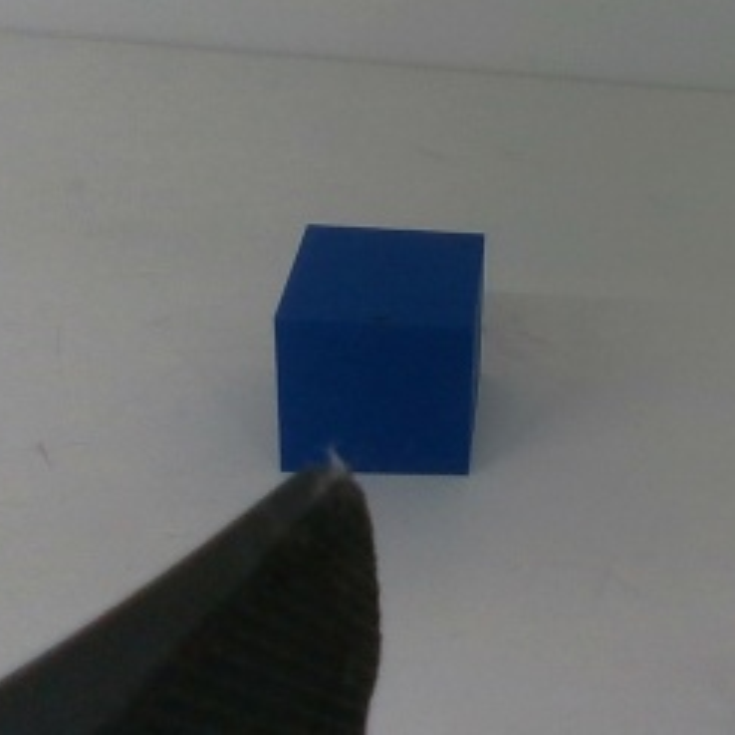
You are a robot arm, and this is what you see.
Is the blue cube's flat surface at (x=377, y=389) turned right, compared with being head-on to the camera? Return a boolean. False
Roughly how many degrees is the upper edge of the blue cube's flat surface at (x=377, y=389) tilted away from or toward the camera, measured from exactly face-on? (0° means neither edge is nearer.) 36° toward the camera
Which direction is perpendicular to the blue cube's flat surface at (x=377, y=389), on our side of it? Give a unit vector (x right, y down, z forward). x=-0.13, y=0.57, z=-0.81
